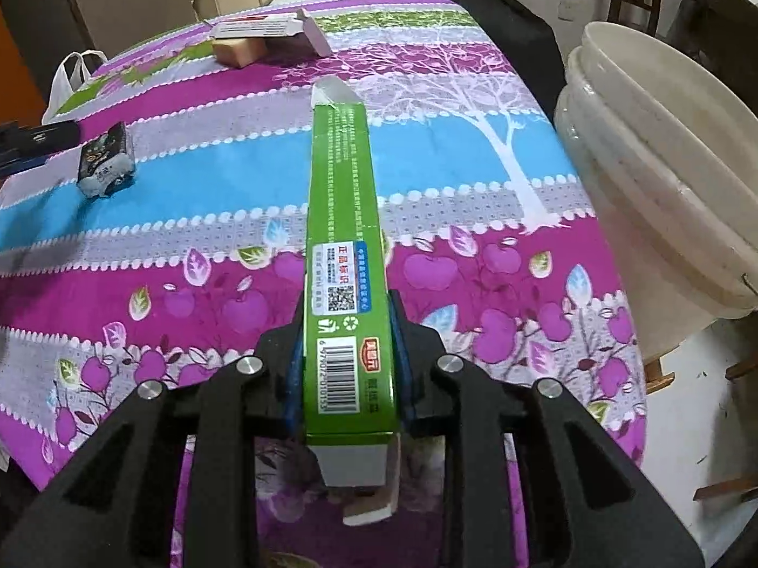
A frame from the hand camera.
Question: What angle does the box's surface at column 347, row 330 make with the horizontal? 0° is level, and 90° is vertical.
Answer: 3°

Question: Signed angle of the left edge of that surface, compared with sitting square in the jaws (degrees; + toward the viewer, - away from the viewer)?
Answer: -3

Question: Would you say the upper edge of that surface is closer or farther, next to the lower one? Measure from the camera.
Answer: farther

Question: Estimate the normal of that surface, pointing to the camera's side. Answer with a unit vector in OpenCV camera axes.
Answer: [0.03, -0.45, -0.89]

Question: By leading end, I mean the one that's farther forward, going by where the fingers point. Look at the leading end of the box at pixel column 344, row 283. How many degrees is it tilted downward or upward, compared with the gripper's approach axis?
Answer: upward by 39°

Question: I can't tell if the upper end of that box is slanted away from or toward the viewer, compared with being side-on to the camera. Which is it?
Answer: away from the viewer

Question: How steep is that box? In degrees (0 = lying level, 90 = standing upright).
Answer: 0°

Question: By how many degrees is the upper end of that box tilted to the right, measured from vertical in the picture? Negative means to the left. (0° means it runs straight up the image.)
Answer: -2

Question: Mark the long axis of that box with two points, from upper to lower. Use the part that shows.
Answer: column 336, row 76 and column 353, row 487

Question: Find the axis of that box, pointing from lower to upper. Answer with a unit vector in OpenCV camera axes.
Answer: [-0.09, -0.90, 0.43]

